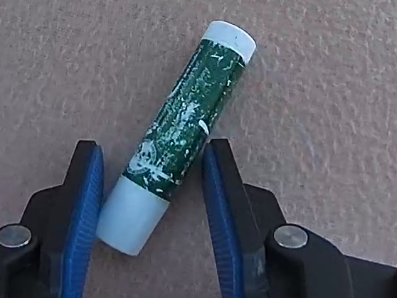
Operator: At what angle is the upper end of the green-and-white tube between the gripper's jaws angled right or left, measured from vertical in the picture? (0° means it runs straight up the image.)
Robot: 30° right
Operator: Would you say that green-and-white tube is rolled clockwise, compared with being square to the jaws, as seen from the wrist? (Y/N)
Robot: Y
